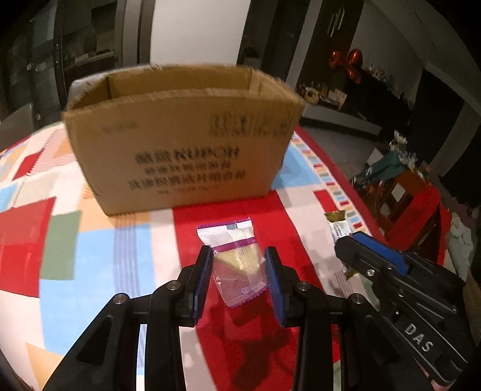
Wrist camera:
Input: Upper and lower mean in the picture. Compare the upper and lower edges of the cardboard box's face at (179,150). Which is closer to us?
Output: upper
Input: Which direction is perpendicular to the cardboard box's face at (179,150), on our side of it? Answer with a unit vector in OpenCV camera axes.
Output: (0.28, 0.77, -0.57)
